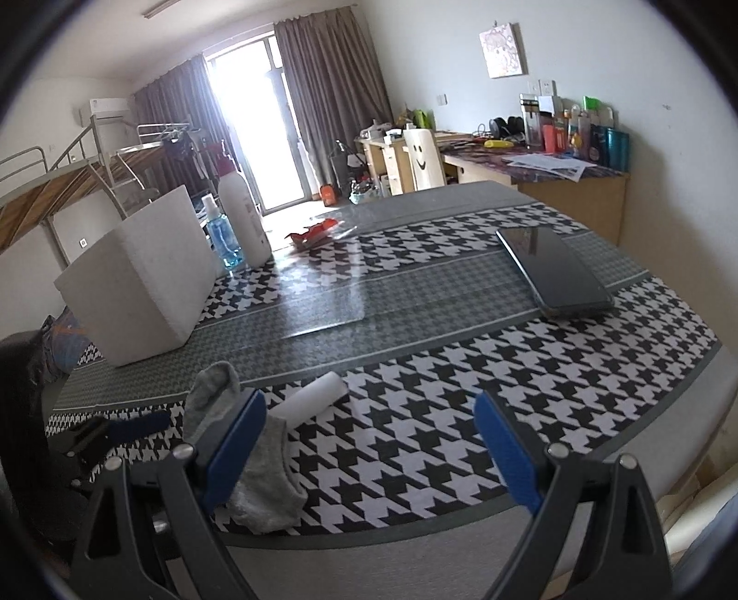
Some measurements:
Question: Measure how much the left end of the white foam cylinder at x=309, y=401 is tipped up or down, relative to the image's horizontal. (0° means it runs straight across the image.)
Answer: 33 deg down

